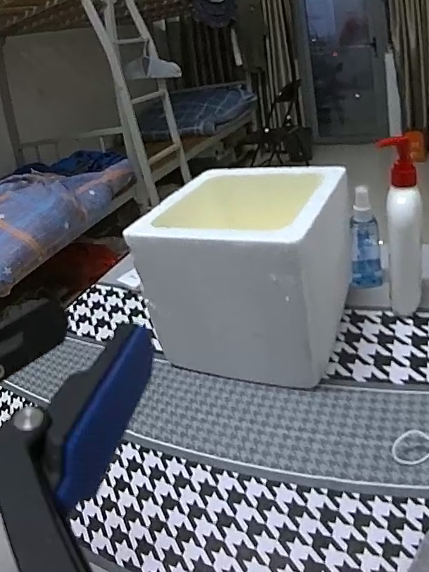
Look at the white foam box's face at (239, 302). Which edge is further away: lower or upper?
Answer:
Lower.
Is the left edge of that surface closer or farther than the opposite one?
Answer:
Farther.
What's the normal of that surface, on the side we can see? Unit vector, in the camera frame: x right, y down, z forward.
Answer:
(-0.44, 0.54, -0.72)
